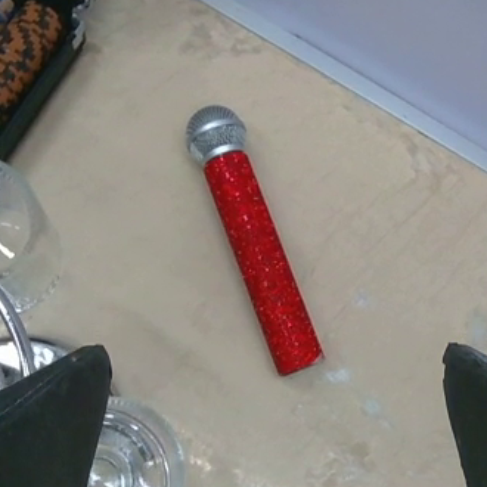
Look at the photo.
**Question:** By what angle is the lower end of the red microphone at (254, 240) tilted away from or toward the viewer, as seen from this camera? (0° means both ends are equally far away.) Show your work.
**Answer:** Ends: lower (303, 369); upper (204, 106)
Axis, upper to lower (right, down, forward): (0.34, 0.91, -0.23)
Result: 14 degrees toward.

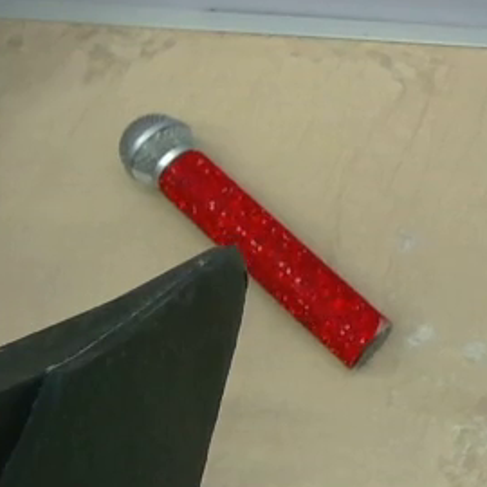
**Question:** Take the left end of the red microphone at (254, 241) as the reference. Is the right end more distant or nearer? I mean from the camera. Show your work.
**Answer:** Ends: right (372, 351); left (130, 124)
Axis, left to right (right, down, forward): (0.67, 0.65, -0.36)
Result: Nearer.

